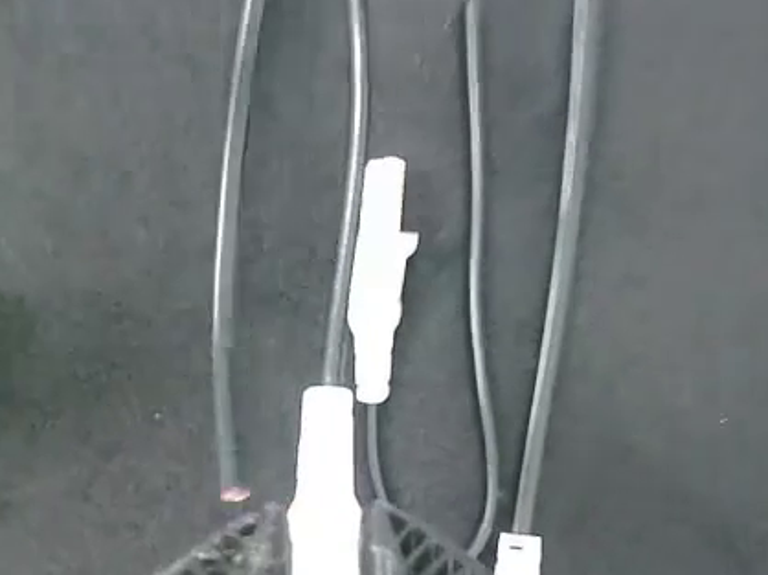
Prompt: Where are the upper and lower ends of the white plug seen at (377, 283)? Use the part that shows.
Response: (386, 156) and (368, 403)

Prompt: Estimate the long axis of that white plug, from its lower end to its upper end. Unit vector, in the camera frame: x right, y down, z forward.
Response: [0.07, -0.99, -0.08]

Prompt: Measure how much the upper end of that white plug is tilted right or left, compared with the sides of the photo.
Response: 4° right.

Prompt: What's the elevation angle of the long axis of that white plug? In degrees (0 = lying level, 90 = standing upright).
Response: 5°.

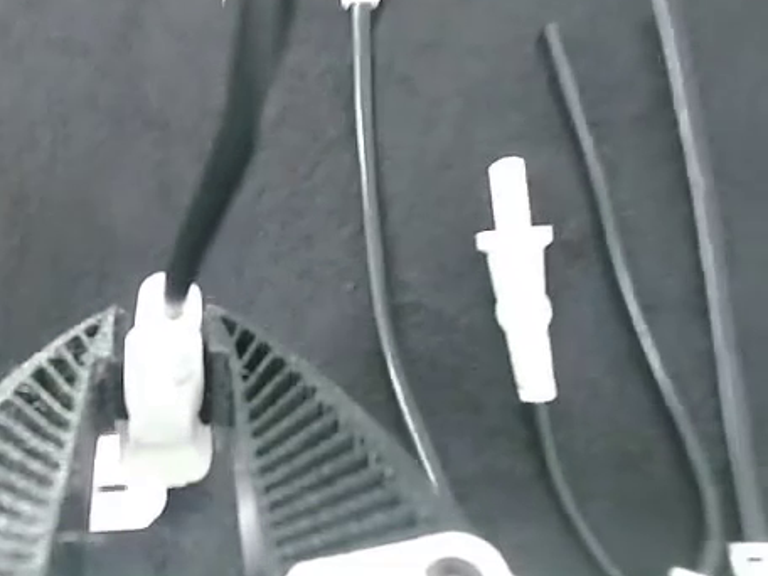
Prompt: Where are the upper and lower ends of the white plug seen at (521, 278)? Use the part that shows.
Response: (504, 158) and (538, 403)

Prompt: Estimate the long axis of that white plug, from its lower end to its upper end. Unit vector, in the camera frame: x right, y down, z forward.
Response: [-0.09, -0.99, 0.11]

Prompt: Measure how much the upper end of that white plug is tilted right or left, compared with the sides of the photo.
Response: 8° left.

